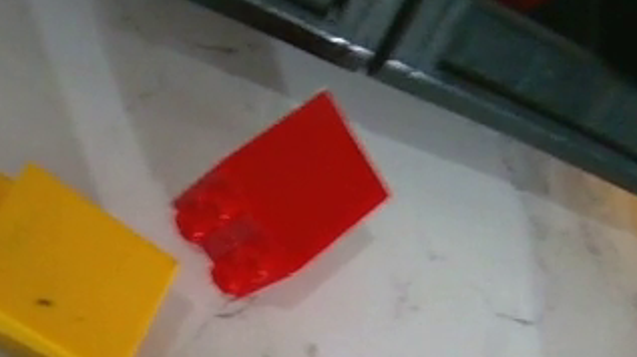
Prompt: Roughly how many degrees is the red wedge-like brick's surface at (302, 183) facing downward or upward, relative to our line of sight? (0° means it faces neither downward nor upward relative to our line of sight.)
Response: 20° up

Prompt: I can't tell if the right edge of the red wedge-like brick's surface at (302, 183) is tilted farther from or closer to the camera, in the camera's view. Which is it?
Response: Farther

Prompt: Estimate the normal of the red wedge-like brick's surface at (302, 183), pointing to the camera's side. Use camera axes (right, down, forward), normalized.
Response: (0.51, -0.30, -0.81)

